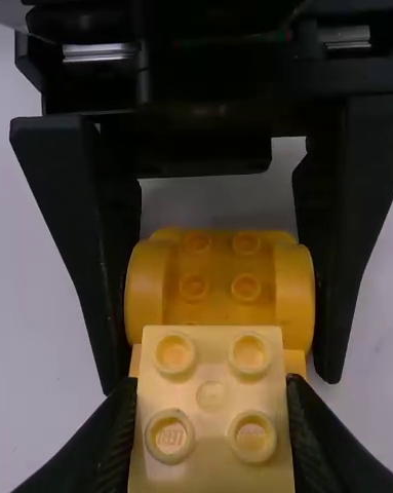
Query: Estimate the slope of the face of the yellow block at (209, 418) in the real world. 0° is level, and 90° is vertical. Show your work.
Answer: Normal (right, down, forward): (-0.03, -0.55, -0.84)
Up: (-0.09, -0.51, -0.86)
Result: 4°
